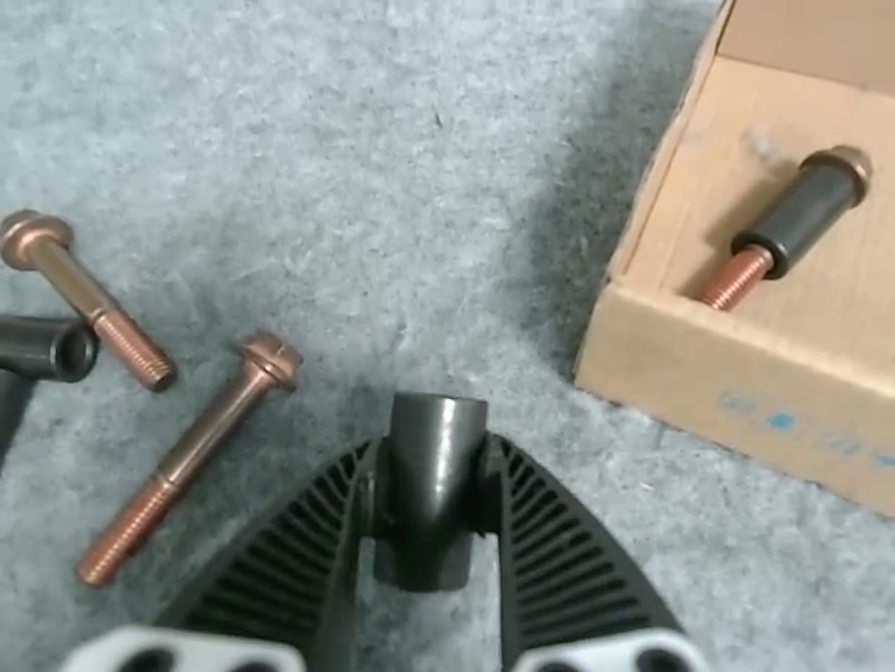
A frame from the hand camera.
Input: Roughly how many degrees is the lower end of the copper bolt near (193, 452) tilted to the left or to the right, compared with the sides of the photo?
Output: To the left by 40°.
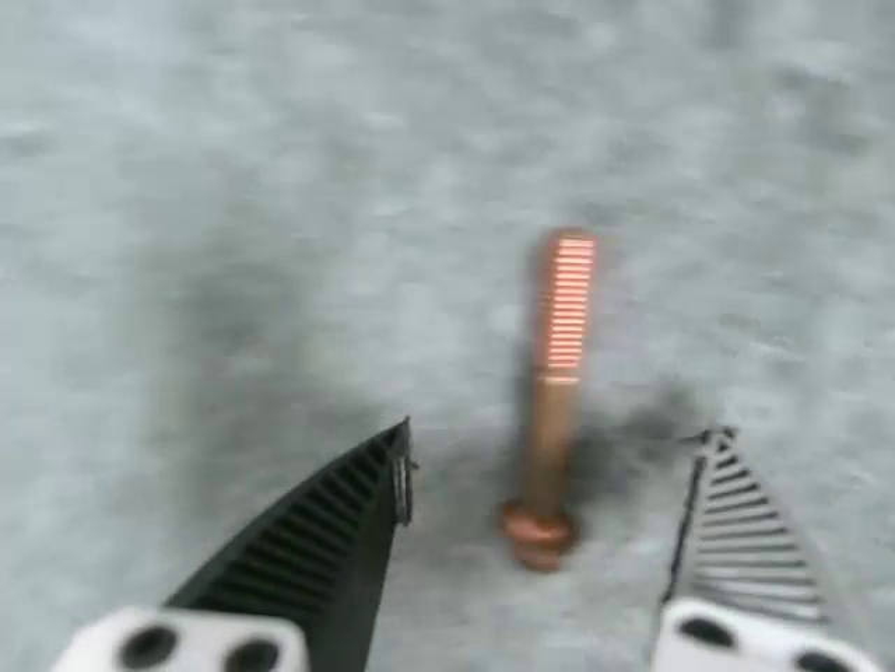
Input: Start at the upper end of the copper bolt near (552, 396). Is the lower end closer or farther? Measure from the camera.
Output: Farther.
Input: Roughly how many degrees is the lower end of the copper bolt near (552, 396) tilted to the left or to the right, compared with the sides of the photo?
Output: To the left by 6°.
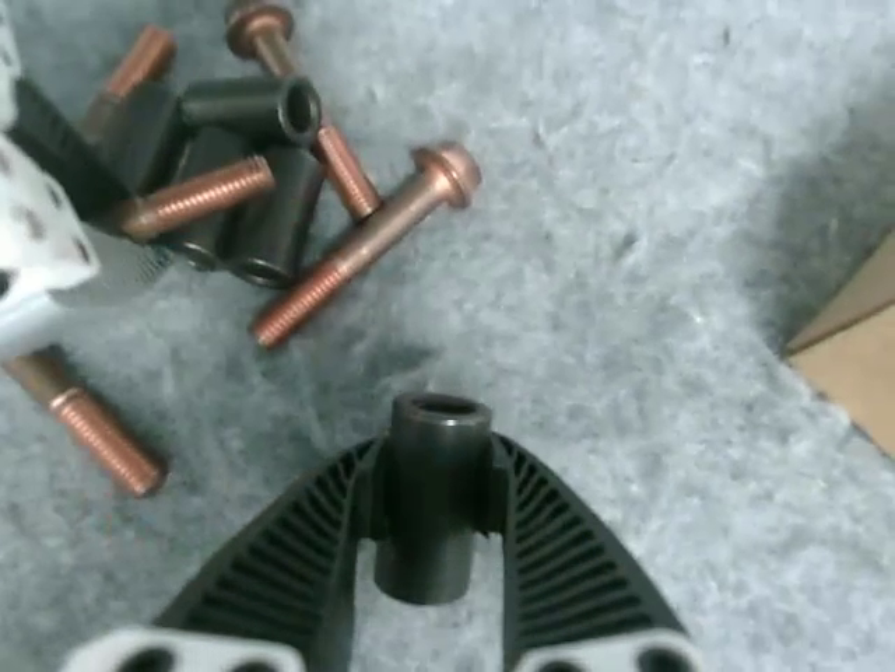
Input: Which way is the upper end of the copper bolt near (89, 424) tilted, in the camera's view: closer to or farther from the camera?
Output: Farther from the camera.
